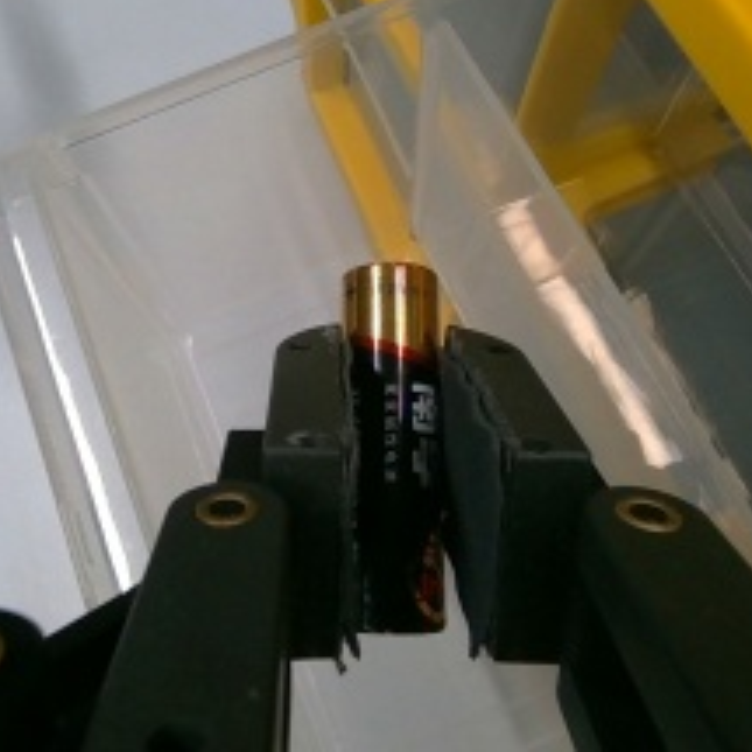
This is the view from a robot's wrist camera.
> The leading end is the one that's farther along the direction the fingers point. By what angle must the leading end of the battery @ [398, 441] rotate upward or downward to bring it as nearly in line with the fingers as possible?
turn it 59 degrees down
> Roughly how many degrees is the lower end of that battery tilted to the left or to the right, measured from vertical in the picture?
2 degrees right
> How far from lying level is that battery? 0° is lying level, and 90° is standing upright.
8 degrees
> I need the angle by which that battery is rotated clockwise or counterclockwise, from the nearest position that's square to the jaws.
1 degree CCW
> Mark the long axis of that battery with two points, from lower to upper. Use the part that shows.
[406, 632] and [391, 263]
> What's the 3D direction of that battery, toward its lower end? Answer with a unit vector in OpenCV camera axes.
(0.03, 0.98, -0.17)
